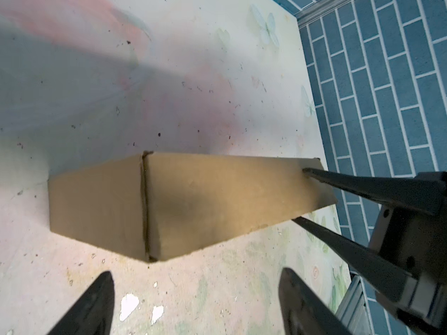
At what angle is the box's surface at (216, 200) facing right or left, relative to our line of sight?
right by 48°

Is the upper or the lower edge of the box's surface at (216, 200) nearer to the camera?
lower

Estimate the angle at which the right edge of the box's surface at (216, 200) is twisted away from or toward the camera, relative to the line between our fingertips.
away by 41°

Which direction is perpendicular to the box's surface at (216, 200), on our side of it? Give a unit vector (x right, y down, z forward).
x=0.74, y=-0.26, z=-0.62

